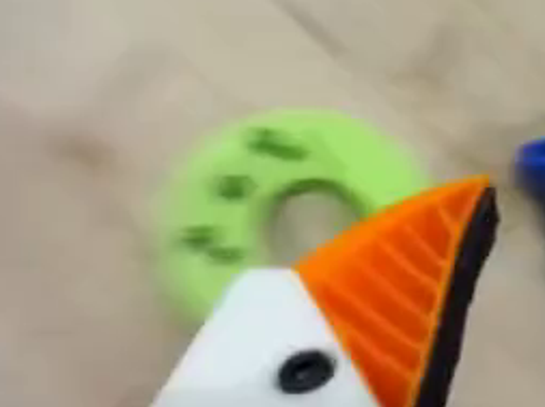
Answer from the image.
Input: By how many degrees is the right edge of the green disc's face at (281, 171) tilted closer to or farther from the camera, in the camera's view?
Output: 8° farther
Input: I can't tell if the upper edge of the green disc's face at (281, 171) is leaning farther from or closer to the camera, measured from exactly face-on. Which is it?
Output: Farther
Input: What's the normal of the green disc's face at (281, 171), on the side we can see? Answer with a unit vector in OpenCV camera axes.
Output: (0.12, -0.20, -0.97)
